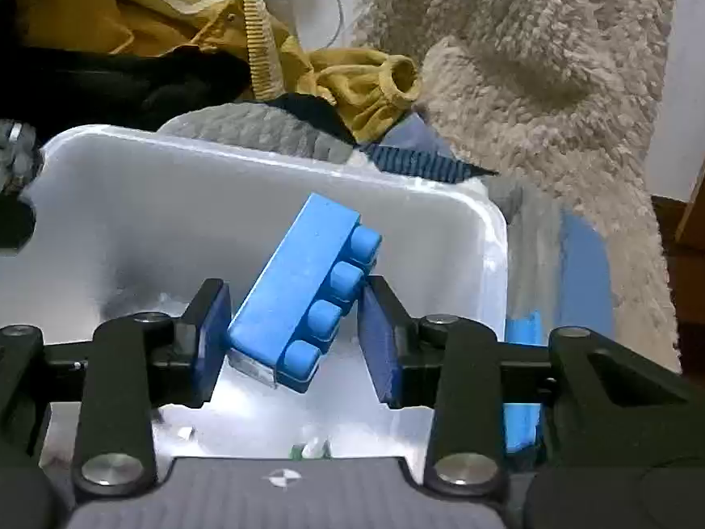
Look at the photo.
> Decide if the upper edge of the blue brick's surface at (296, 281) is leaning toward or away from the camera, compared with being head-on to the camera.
Away.
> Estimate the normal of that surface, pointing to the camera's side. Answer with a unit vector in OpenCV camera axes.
(0.10, -0.47, -0.88)
